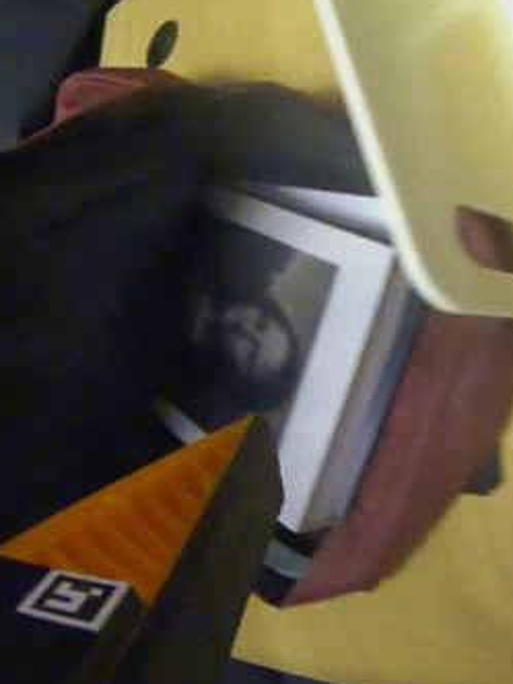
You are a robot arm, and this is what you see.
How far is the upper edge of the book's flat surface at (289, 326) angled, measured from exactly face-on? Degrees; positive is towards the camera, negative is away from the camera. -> -3
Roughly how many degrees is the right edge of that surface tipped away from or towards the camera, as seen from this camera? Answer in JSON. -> {"direction": "towards", "degrees": 44}
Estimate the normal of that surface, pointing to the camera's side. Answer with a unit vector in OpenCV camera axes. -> (-0.73, -0.02, -0.68)
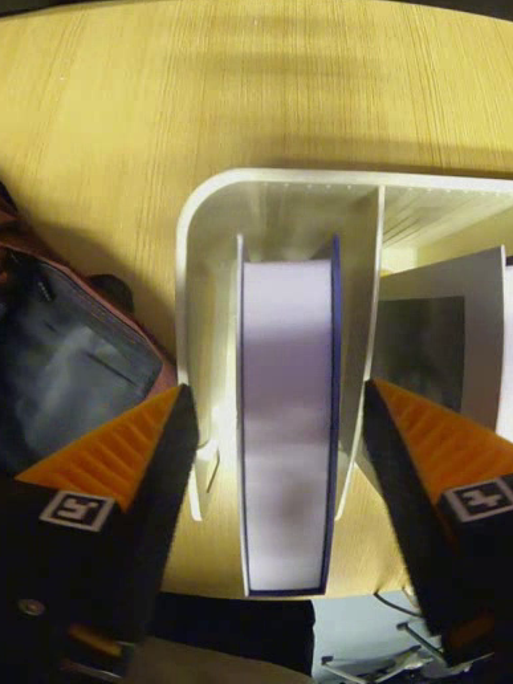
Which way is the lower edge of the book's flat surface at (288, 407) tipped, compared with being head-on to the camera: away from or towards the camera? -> away
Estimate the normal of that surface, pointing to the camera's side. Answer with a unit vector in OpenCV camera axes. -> (-0.01, 0.12, -0.99)
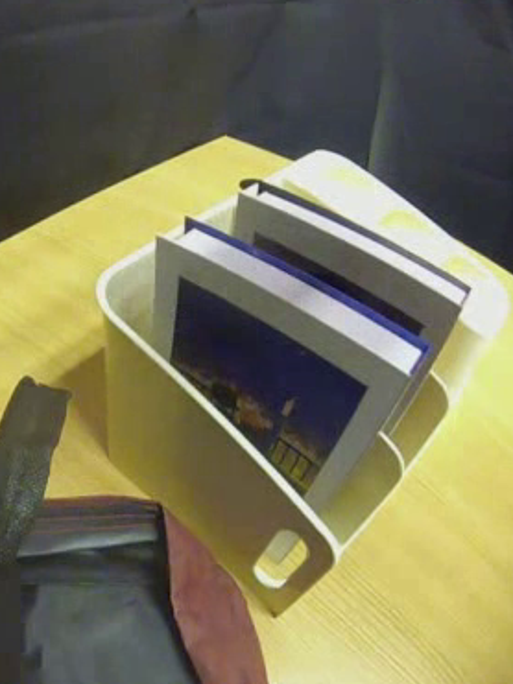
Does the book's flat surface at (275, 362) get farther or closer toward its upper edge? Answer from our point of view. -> closer
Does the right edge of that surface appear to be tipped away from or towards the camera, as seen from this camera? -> towards
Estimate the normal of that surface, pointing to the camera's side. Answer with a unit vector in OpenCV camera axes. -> (-0.56, 0.49, -0.67)
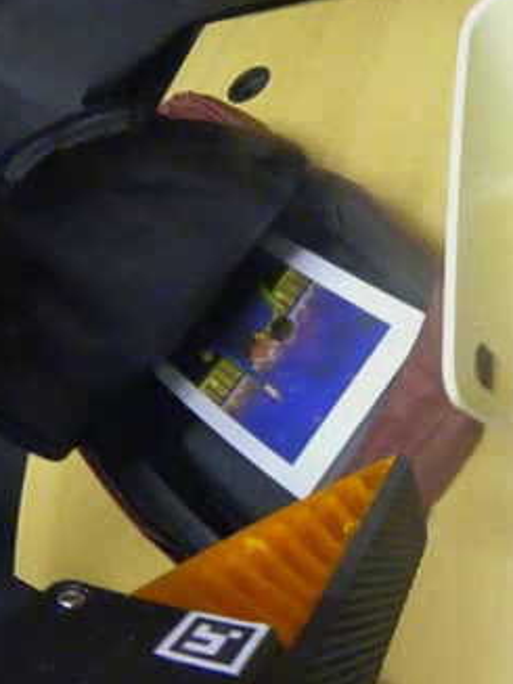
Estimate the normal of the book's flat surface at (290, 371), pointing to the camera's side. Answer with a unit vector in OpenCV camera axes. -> (-0.55, -0.33, -0.77)
